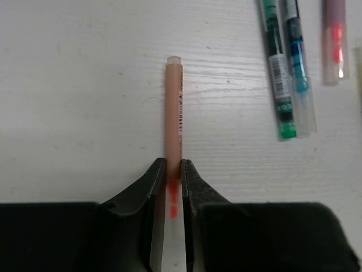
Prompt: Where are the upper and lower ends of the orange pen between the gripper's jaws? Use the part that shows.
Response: (173, 56) and (173, 217)

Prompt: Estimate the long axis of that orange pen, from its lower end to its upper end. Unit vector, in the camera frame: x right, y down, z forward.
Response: [-0.01, -1.00, 0.03]

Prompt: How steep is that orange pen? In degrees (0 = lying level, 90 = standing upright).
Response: 0°

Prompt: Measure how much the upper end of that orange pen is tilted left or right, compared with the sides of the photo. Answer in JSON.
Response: {"direction": "none", "degrees": 0}

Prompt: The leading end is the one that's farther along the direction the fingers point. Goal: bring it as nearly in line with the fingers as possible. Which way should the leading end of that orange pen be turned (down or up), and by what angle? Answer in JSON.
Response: {"turn": "down", "degrees": 38}

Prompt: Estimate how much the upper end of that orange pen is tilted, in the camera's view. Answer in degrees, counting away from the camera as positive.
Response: 2

